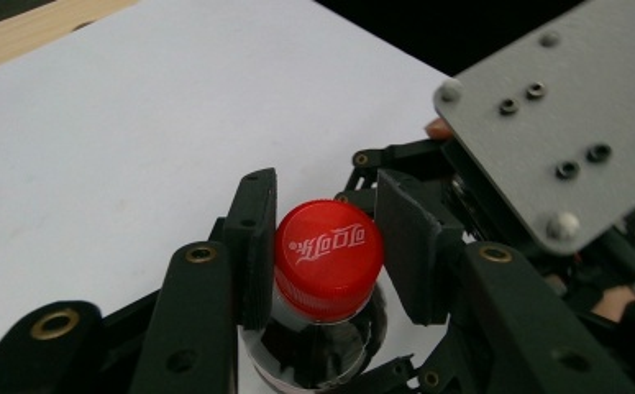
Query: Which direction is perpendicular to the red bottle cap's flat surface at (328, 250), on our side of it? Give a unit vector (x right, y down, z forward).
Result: x=0.08, y=-0.60, z=-0.79
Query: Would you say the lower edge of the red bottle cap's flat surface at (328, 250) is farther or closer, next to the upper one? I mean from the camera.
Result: closer
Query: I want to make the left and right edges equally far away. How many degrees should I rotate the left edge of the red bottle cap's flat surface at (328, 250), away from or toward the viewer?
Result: turn it 7° away from the viewer
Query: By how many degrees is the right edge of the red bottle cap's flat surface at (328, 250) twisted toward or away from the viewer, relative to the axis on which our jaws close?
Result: 3° away
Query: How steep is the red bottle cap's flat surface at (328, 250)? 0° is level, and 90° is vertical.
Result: 9°
